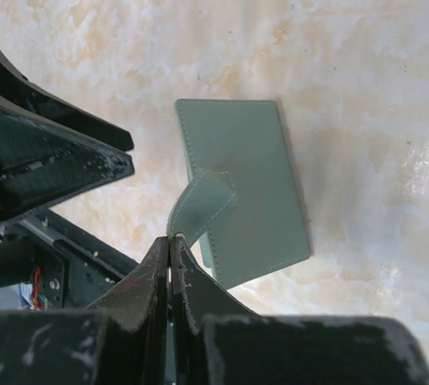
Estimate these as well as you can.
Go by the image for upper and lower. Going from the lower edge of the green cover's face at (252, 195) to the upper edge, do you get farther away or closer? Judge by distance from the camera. farther away
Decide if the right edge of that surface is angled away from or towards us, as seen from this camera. away
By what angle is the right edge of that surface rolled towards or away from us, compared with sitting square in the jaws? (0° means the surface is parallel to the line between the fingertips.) away by 30°
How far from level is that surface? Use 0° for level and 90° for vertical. 76°
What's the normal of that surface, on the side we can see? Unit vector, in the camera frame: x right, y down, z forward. [0.59, -0.17, -0.79]
